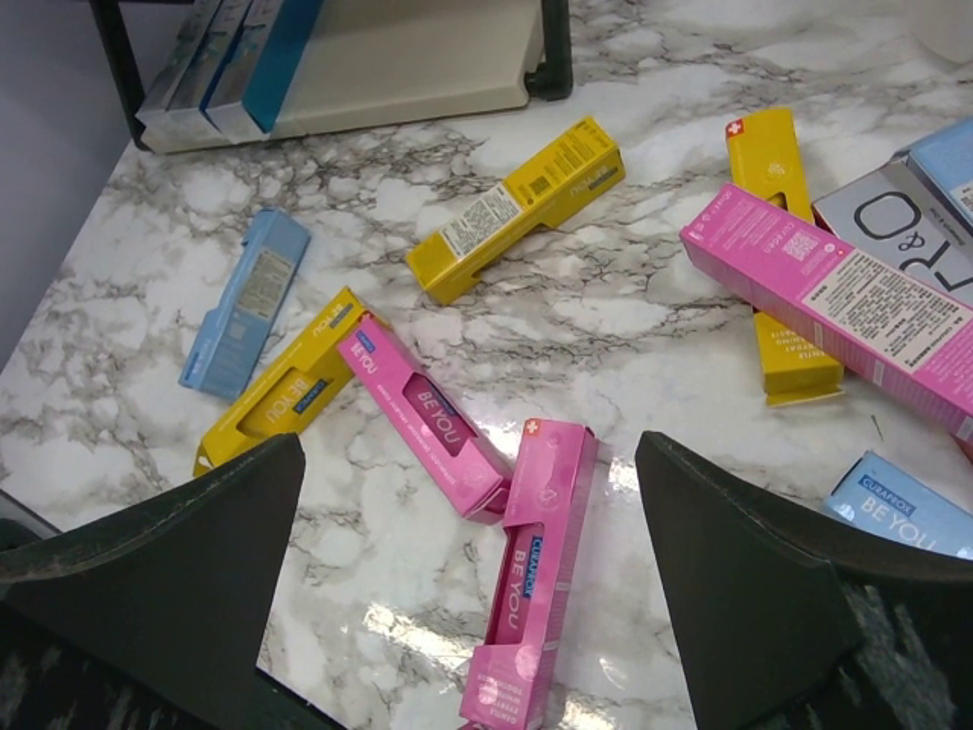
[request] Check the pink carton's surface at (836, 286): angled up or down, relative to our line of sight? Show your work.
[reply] Normal (right, down, forward): x=-0.50, y=-0.35, z=-0.79
Result: up
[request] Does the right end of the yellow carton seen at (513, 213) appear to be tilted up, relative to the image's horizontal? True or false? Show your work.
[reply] Ends: right (614, 141); left (418, 281)
Result: true
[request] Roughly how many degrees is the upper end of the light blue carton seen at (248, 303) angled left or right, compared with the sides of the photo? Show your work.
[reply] Ends: upper (286, 214); lower (209, 394)
Result: right by 23°
